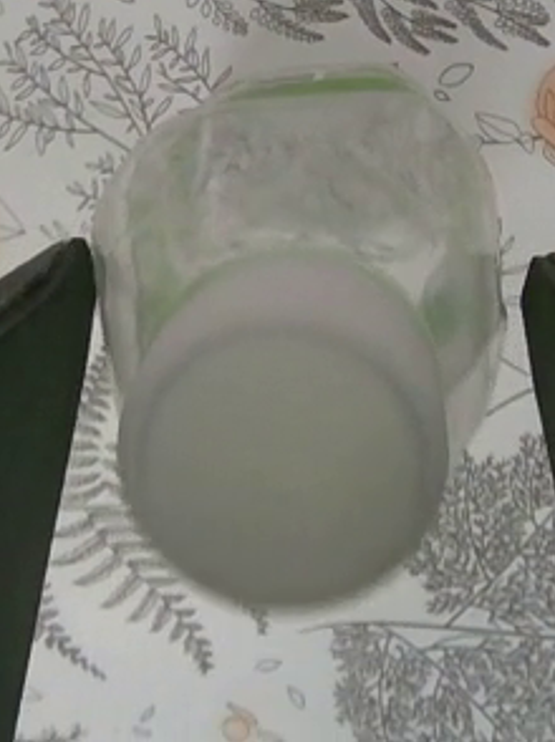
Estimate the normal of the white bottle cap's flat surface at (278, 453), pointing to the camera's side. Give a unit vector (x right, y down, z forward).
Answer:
x=-0.08, y=0.25, z=-0.96
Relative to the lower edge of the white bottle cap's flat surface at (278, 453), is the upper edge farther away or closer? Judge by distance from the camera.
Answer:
Closer
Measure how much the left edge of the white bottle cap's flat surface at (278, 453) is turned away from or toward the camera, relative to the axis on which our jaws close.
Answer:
Away by 2 degrees
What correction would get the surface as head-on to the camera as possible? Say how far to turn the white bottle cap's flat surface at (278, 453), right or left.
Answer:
Turn it right by 4 degrees
